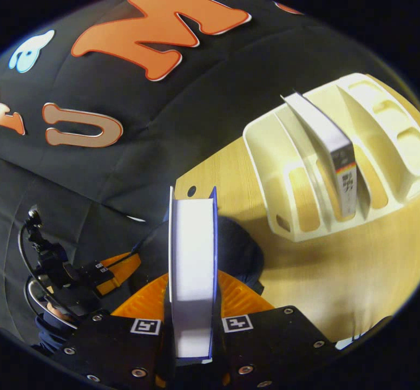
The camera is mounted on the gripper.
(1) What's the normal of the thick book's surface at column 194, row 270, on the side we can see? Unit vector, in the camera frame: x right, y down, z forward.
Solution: x=0.15, y=-0.36, z=-0.92
